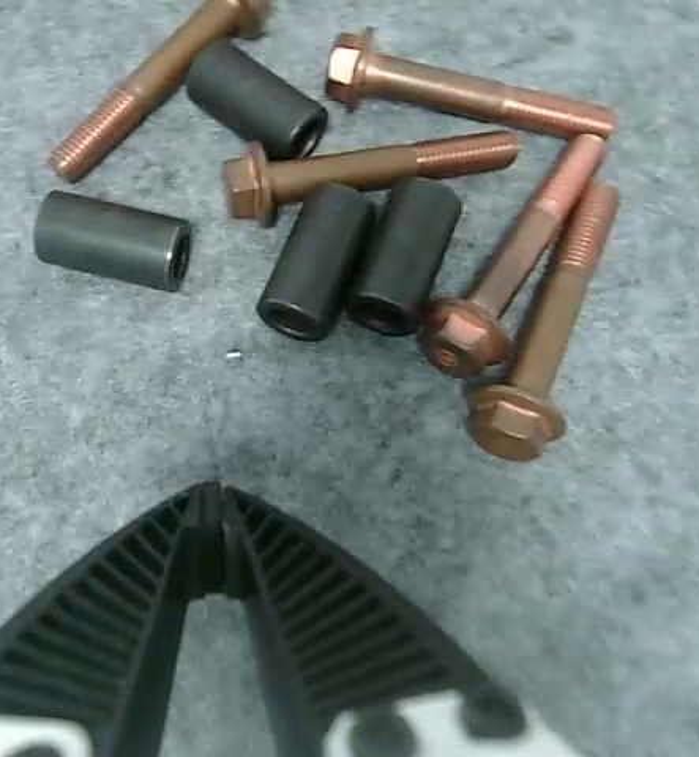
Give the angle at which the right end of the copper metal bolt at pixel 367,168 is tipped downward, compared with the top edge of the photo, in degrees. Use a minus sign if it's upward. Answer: -8
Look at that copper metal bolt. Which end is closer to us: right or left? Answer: Left.
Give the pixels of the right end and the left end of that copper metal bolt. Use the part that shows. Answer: 520,147 and 226,188
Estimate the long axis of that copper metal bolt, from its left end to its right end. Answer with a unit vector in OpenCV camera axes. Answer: [0.94, -0.18, 0.28]
